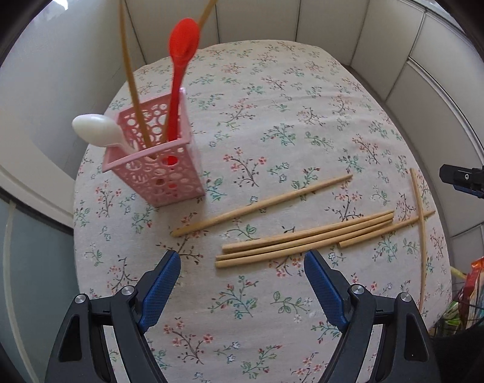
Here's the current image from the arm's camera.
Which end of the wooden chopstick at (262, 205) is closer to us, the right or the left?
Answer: The left end
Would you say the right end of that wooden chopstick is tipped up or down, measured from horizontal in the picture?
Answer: Up
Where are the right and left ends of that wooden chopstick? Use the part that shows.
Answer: (351, 174) and (171, 234)
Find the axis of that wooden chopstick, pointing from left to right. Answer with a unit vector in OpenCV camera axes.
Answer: (0.95, -0.30, 0.12)
